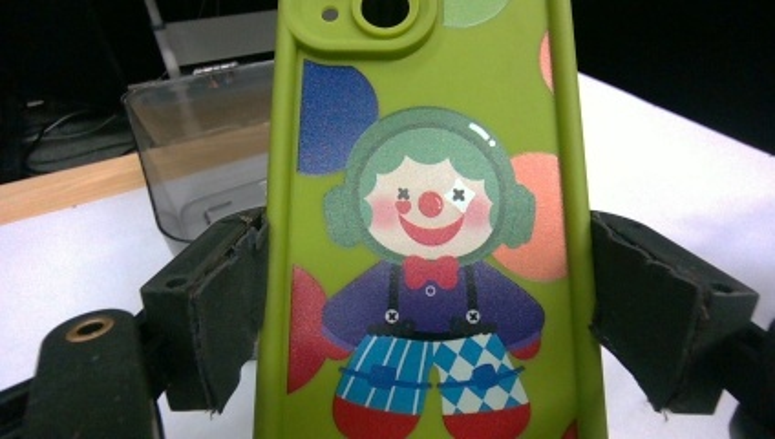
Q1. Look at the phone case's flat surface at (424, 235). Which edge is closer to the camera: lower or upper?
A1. The lower edge

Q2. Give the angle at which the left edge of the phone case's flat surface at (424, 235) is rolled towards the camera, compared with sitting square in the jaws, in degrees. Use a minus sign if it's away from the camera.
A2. 1

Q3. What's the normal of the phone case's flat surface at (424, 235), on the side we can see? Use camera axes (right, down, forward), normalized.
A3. [0.01, -0.18, -0.98]

